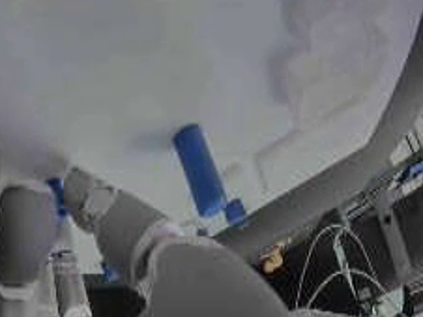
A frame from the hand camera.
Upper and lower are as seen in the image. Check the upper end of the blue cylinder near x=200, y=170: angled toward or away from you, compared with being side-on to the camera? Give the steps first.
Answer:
Ends: upper x=183, y=128; lower x=215, y=213
Axis, lower to upper (right, down, forward): [-0.39, -0.80, 0.46]
Result: Away.
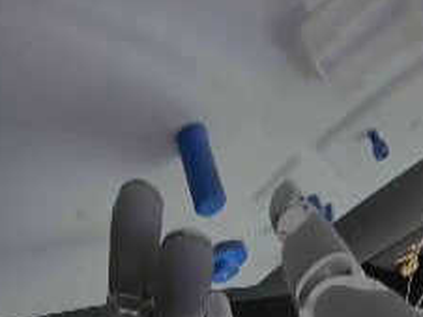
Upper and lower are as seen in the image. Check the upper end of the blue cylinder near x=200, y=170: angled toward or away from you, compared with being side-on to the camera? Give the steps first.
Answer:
Ends: upper x=188, y=124; lower x=212, y=214
Axis, lower to upper (right, down, forward): [-0.27, -0.73, 0.63]
Result: Away.
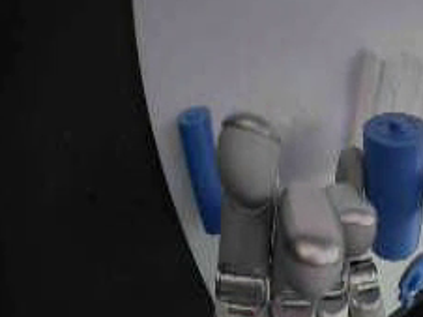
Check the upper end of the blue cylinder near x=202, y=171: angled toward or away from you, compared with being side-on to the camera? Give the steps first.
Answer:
Ends: upper x=192, y=107; lower x=216, y=234
Axis, lower to upper (right, down, forward): [-0.18, -0.84, -0.52]
Result: Toward.
